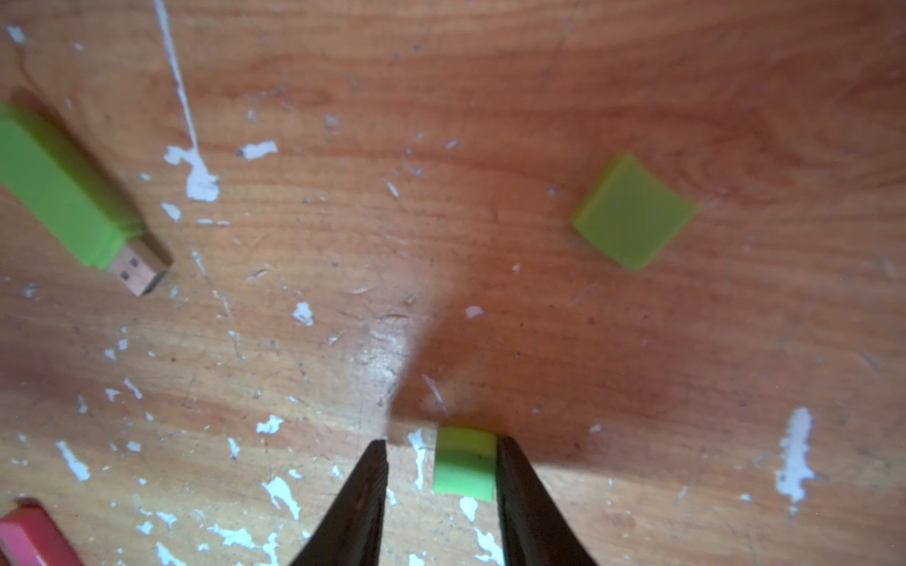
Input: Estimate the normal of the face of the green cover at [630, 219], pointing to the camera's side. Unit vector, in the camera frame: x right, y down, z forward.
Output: (-0.15, 0.34, -0.93)
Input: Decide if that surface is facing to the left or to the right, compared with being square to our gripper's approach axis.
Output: left
